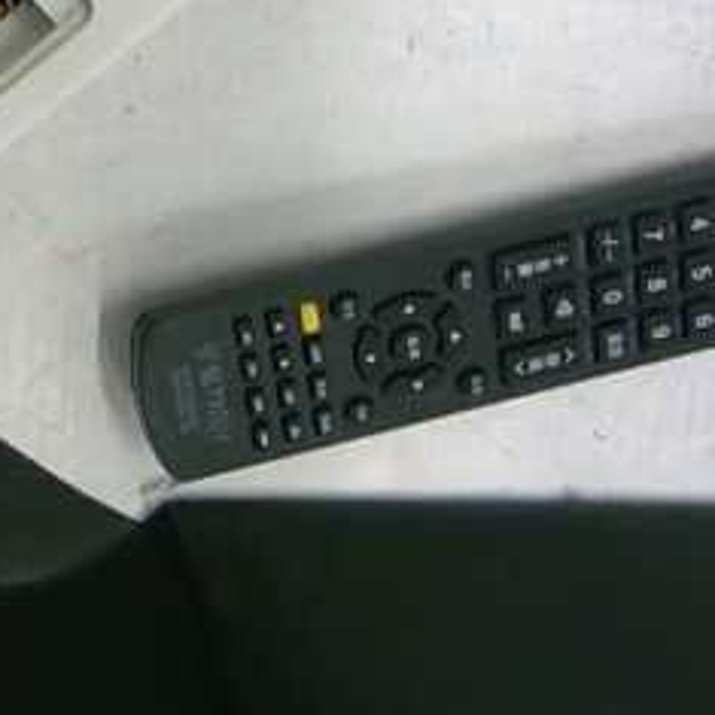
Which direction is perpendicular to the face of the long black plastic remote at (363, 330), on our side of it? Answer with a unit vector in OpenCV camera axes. x=0.44, y=0.40, z=-0.80
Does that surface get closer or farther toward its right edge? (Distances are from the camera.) Farther.
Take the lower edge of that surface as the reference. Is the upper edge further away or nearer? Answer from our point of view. Nearer.
